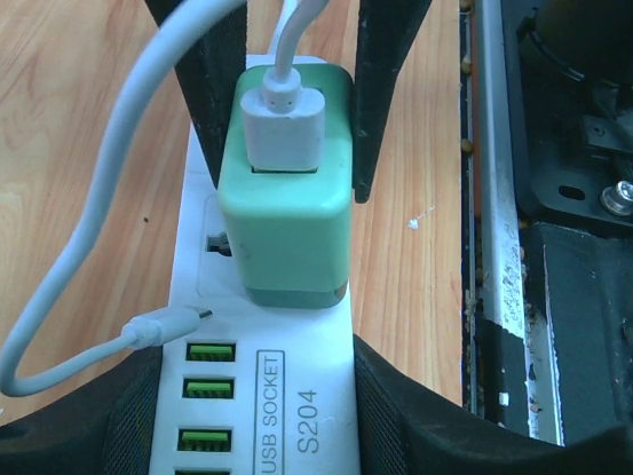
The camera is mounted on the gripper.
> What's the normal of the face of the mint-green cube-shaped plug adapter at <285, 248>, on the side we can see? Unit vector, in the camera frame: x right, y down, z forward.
[-0.04, 0.82, -0.57]
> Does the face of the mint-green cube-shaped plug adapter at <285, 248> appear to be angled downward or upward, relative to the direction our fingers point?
down
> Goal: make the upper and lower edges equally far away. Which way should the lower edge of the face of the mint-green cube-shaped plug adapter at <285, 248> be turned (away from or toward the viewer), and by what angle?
turn it 57° toward the viewer
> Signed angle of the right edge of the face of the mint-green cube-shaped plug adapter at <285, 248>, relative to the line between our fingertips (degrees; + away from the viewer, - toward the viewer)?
-4
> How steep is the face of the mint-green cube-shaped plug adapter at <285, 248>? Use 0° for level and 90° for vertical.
89°
